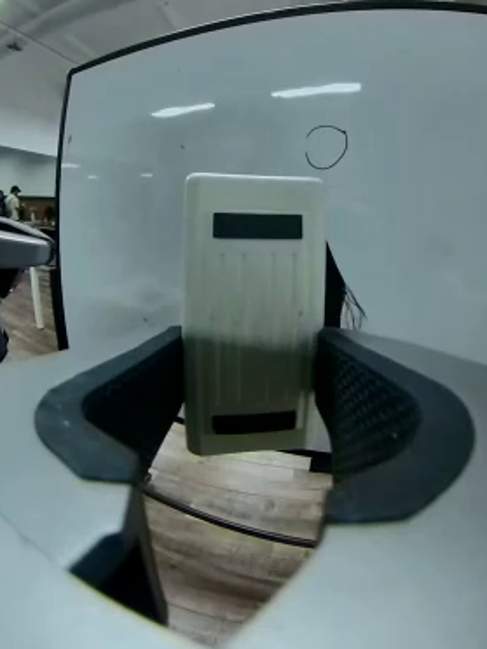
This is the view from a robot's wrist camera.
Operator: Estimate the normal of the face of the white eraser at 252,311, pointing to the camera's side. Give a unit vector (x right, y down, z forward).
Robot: (0.01, 0.32, -0.95)
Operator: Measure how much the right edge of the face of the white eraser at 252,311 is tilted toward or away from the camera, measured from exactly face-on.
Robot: 3° away.
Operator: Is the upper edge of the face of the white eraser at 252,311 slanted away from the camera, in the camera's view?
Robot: No.
